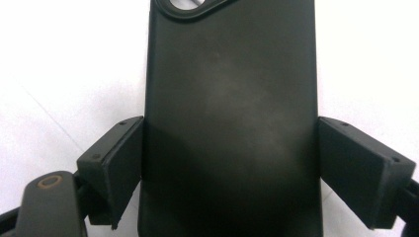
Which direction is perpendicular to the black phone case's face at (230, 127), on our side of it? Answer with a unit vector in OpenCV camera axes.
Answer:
(-0.04, -0.07, -1.00)
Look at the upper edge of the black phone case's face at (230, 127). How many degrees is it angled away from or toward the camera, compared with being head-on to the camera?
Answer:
2 deg away from the camera
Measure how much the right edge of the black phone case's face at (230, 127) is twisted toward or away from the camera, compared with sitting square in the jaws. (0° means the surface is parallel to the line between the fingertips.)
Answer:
3 deg toward the camera
